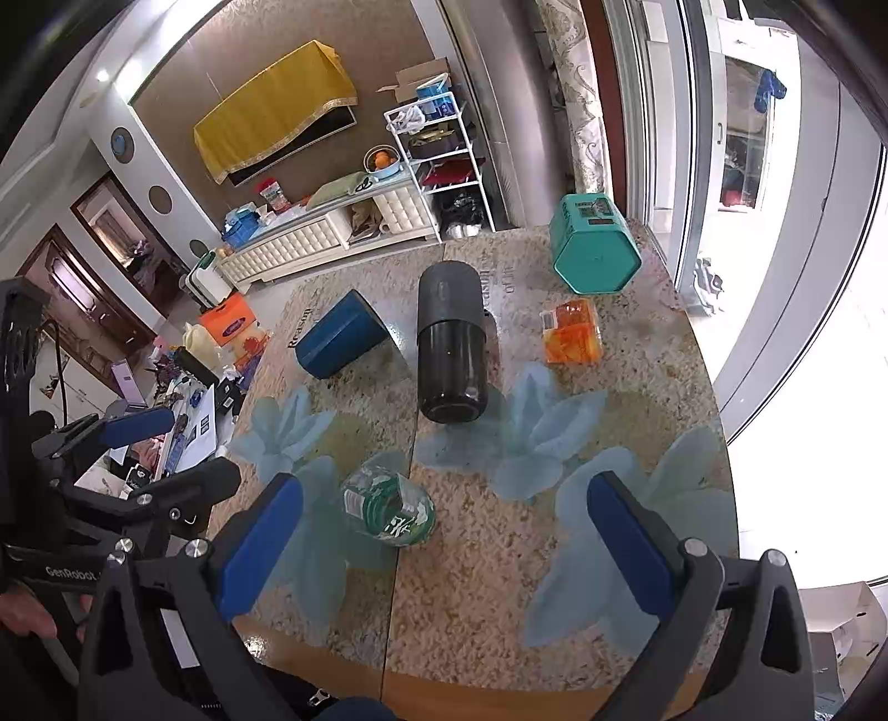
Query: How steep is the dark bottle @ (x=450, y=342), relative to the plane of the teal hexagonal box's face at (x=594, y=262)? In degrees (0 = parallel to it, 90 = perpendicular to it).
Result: 78 degrees.
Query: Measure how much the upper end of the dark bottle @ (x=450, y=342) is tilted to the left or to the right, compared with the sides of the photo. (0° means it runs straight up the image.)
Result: 4 degrees left.
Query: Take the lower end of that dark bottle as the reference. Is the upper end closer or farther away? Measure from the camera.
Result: Farther away.
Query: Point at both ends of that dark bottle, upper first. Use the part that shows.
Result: (x=444, y=261) and (x=455, y=423)
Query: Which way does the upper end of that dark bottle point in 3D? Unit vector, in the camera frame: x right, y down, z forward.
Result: x=-0.05, y=-0.88, z=0.47
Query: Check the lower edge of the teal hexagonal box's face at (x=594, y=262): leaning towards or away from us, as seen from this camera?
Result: Away.
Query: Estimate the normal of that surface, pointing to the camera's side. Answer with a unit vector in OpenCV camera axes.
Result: x=-0.14, y=0.82, z=-0.55
